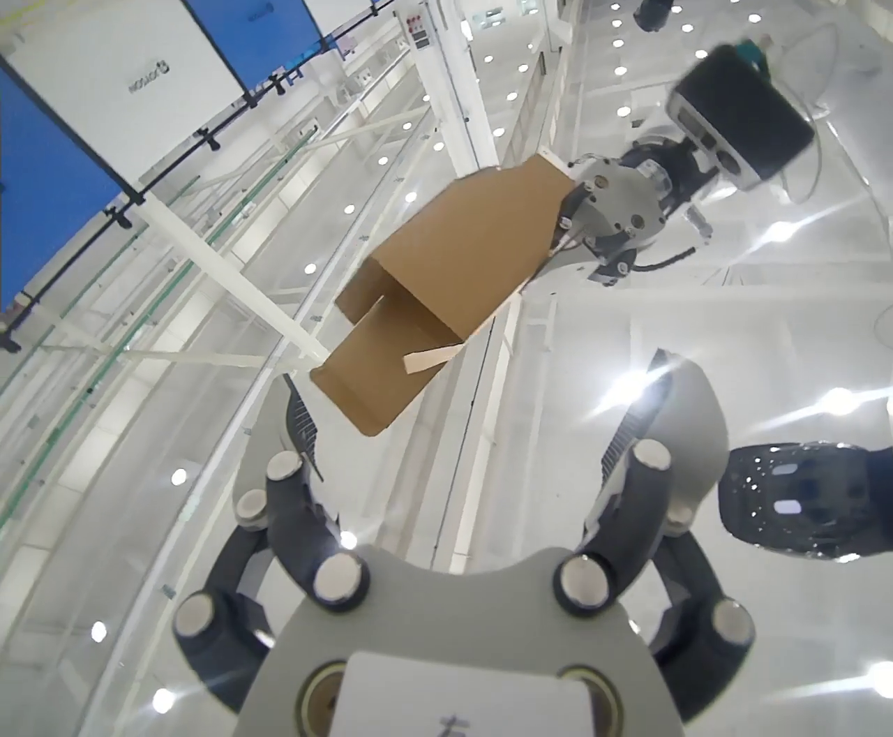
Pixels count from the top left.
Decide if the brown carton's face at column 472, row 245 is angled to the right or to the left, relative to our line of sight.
to the right

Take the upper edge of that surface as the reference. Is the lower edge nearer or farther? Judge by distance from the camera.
nearer

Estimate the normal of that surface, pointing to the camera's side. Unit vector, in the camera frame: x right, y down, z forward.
[0.10, -0.22, -0.97]

